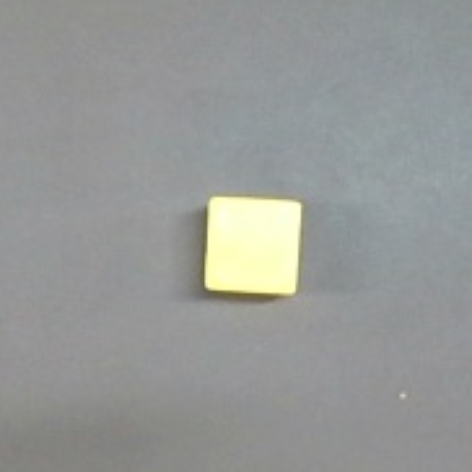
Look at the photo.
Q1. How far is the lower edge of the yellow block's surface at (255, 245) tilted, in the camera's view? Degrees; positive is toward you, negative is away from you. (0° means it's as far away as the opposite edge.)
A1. 2

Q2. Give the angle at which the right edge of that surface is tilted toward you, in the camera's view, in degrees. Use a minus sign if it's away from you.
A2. -2

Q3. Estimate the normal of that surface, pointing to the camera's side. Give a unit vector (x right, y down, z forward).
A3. (0.01, -0.04, -1.00)

